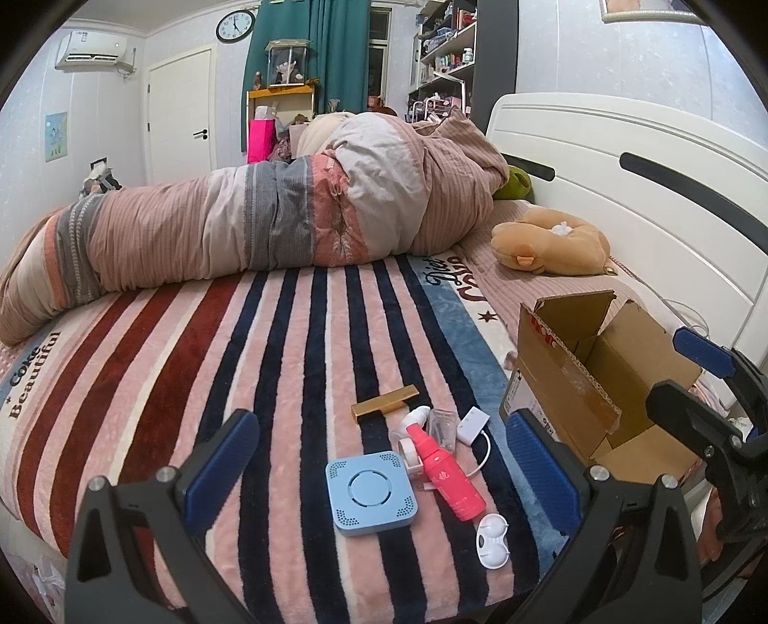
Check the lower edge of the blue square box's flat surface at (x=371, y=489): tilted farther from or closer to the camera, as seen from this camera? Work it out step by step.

Normal (right, down, forward): x=0.04, y=-0.84, z=-0.55
Result: Closer to the camera.

